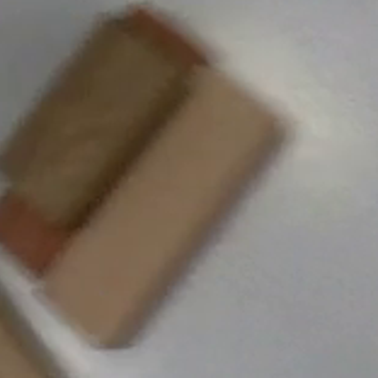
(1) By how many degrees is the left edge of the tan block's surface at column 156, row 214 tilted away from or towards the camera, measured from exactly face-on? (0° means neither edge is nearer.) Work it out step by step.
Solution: Normal (right, down, forward): [-0.21, -0.15, -0.97]
Result: away from the camera by 14°
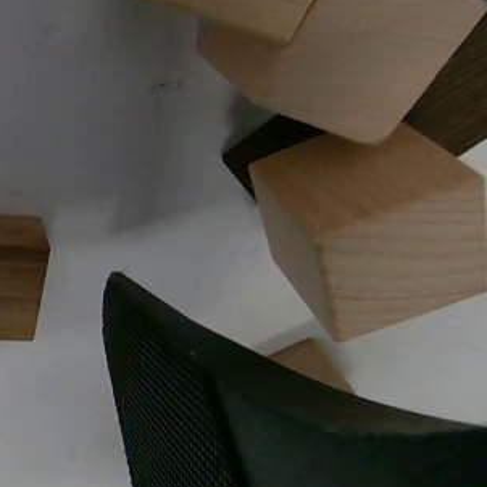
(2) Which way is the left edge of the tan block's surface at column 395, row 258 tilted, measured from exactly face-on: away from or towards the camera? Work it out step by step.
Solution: Normal (right, down, forward): [0.38, 0.57, -0.73]
Result: towards the camera
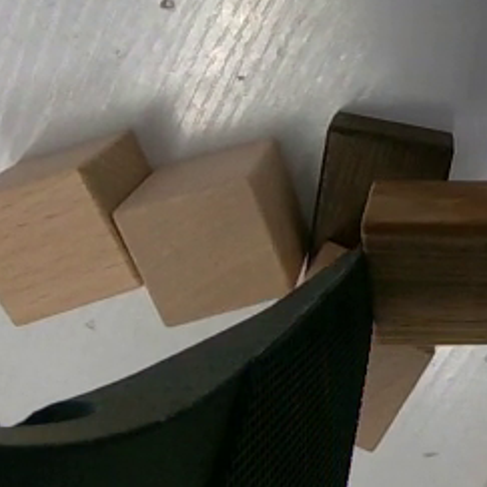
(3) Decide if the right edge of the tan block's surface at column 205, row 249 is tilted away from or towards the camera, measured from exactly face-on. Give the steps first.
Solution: Normal (right, down, forward): [-0.22, 0.38, -0.90]
Result: towards the camera
